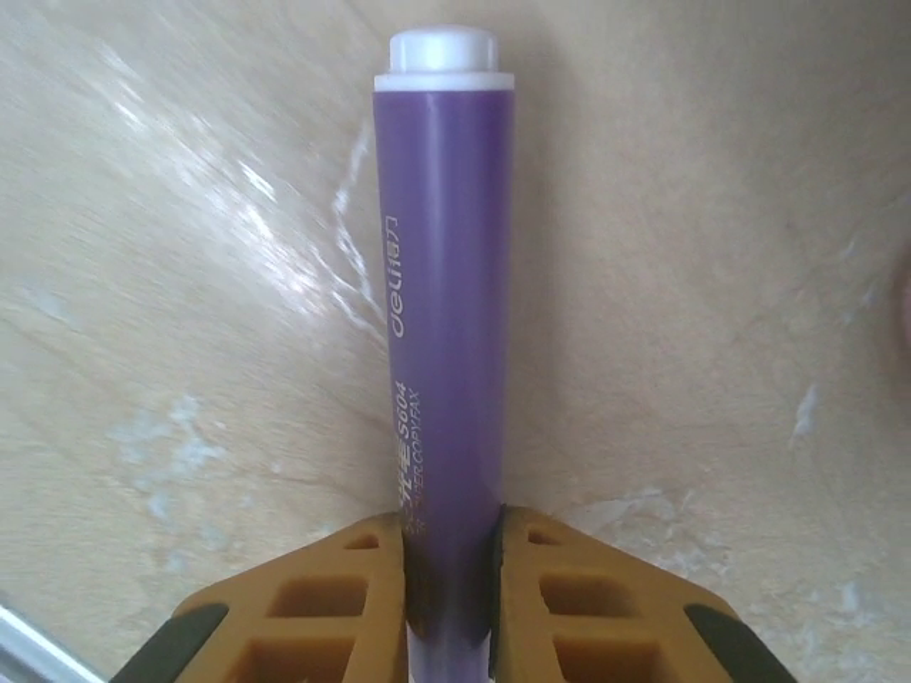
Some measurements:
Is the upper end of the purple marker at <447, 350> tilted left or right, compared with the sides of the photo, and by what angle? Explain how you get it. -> Ends: upper <448, 26>; lower <446, 682>
Result: 0 degrees
